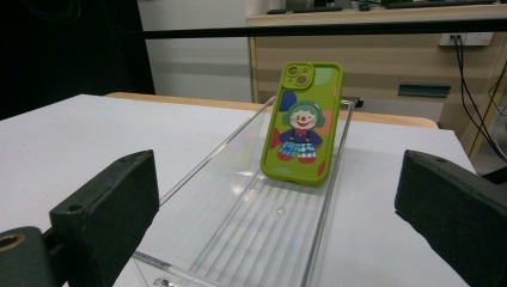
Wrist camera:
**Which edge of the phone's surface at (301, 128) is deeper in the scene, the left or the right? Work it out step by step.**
Normal (right, down, forward): [-0.31, -0.38, -0.87]
Result: the left edge

